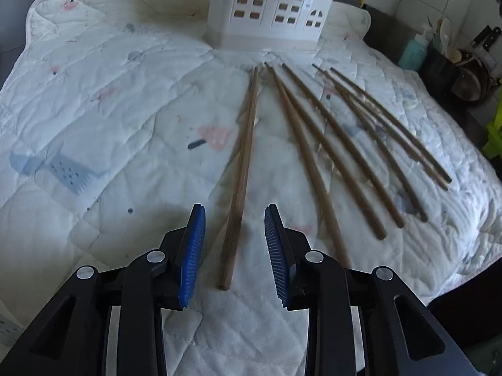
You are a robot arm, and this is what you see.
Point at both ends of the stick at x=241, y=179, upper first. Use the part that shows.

x=257, y=68 and x=223, y=290

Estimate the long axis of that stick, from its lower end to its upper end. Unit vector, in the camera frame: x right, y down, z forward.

[0.10, -0.82, 0.57]

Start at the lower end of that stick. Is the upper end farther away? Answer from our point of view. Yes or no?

Yes.

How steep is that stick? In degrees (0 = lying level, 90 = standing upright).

1 degree.

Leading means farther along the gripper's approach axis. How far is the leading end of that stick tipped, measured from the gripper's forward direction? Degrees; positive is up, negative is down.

31

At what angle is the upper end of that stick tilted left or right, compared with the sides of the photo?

9 degrees right.

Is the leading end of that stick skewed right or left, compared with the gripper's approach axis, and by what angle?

10 degrees right.

